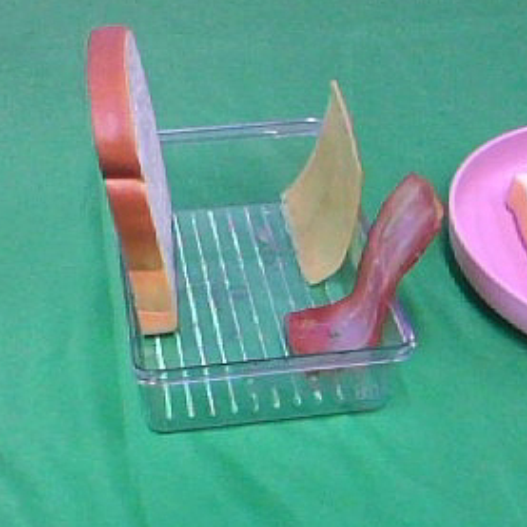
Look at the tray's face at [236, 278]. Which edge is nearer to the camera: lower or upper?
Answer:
lower
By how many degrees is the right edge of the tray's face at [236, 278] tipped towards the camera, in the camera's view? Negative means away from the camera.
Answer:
-2
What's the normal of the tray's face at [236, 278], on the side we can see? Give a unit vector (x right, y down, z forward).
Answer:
(0.04, -0.75, -0.66)
